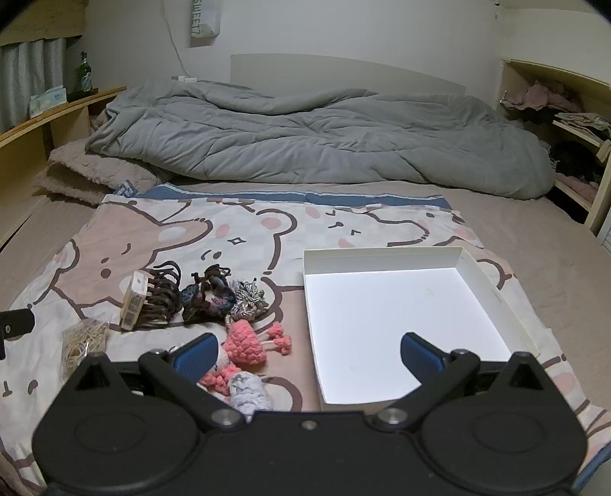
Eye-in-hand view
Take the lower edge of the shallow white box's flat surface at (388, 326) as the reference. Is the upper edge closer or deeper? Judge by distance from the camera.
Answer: deeper
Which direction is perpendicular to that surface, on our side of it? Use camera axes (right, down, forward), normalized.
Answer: x=0.04, y=-0.81, z=-0.58
